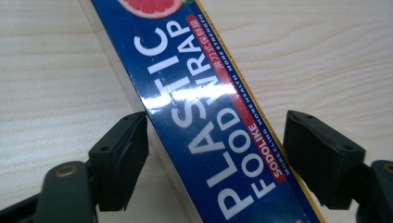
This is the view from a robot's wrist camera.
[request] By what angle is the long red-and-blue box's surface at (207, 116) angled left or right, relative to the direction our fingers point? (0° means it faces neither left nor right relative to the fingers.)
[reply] 15 degrees right.
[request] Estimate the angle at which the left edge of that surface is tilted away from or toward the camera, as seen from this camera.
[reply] 16 degrees toward.
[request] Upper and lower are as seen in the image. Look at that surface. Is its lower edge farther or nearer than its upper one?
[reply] Nearer.
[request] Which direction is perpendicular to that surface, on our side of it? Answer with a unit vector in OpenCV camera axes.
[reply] x=0.23, y=-0.20, z=-0.95
